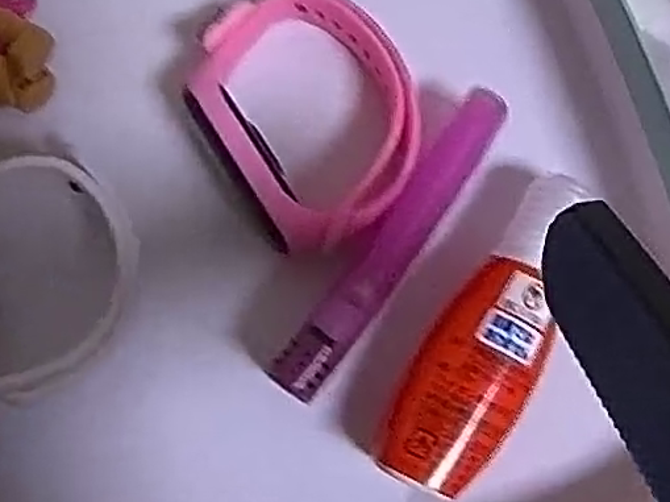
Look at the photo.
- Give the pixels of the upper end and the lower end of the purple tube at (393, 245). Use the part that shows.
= (492, 93) and (285, 390)
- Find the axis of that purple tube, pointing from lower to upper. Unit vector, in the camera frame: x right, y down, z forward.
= (0.57, -0.80, 0.17)
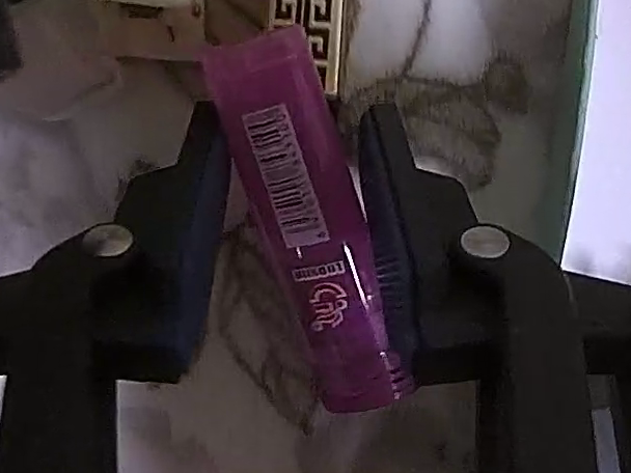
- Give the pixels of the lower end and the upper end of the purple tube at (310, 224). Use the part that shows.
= (374, 408) and (249, 36)
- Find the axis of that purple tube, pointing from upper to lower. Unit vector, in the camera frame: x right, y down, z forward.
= (0.30, 0.91, 0.28)
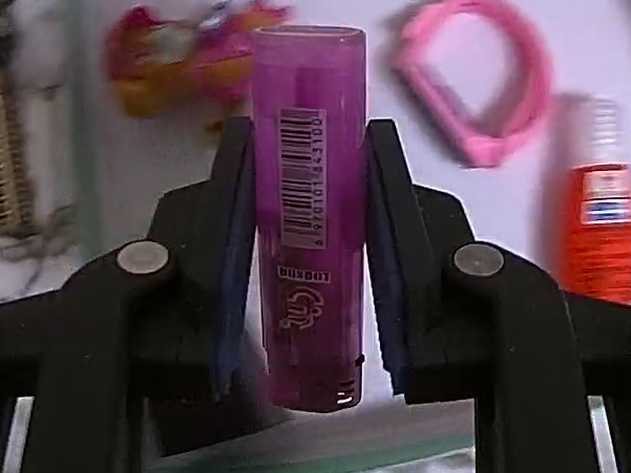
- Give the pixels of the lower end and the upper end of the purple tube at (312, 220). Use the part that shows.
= (313, 411) and (310, 25)
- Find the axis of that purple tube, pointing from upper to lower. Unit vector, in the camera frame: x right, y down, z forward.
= (0.01, 0.90, 0.43)
